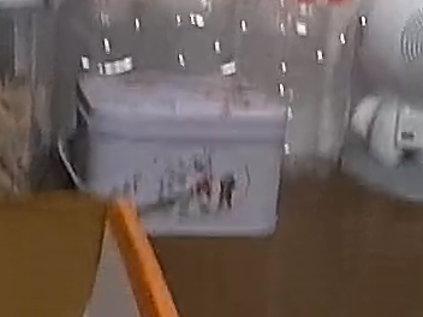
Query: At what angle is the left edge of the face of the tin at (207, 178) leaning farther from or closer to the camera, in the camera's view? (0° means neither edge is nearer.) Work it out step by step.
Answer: Normal (right, down, forward): [0.34, 0.26, -0.90]
Result: 20 deg closer to the camera
